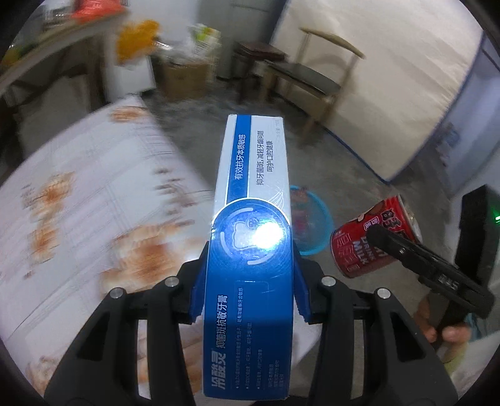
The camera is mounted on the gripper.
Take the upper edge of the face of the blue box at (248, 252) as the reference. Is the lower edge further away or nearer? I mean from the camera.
Nearer
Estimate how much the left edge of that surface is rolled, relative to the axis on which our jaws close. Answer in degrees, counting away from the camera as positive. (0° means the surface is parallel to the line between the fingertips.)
0
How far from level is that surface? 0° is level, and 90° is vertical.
12 degrees
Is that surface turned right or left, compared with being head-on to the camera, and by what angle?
0 degrees
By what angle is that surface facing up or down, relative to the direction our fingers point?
43 degrees up
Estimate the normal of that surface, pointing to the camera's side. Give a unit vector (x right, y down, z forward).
x=0.01, y=-0.45, z=-0.89
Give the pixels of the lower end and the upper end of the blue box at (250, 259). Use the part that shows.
(248, 400) and (251, 114)
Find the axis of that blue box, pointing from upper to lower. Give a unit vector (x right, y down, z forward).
x=-0.01, y=0.89, z=-0.45
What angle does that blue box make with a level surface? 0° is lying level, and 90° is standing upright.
5 degrees
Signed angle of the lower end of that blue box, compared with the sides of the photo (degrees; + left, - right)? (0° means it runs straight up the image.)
1
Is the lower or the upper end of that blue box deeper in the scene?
The upper end
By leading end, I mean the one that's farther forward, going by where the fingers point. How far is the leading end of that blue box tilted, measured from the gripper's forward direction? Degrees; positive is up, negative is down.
47
